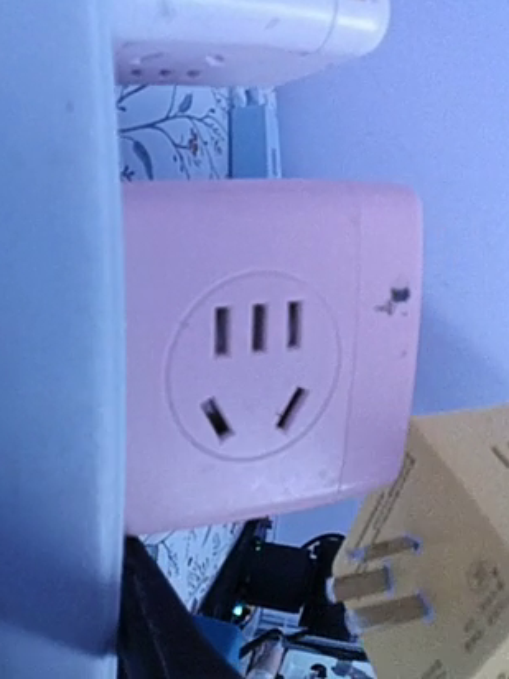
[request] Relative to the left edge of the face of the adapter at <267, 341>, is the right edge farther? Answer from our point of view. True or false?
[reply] True
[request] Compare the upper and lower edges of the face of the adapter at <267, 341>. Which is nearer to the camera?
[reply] Upper
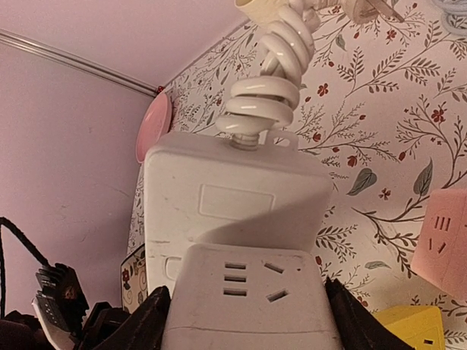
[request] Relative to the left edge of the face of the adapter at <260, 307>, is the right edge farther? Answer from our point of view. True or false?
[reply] True
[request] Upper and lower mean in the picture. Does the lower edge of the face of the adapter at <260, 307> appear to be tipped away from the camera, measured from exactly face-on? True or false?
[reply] False
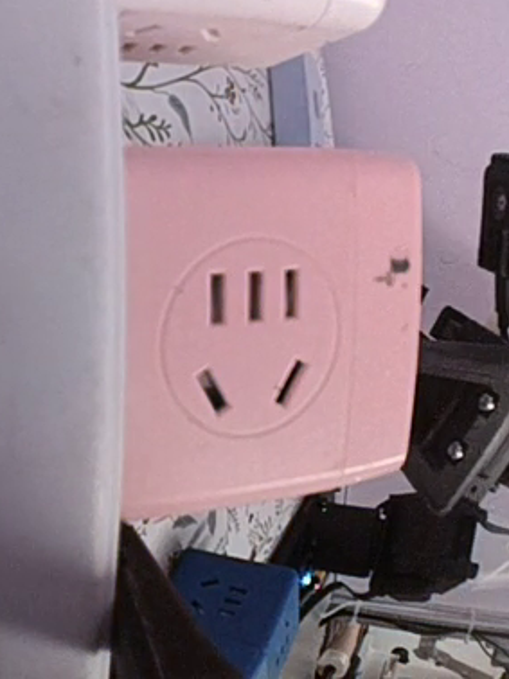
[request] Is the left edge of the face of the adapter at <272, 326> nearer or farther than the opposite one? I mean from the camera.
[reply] Nearer
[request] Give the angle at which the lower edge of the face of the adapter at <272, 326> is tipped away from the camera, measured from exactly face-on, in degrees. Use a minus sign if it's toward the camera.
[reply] 8
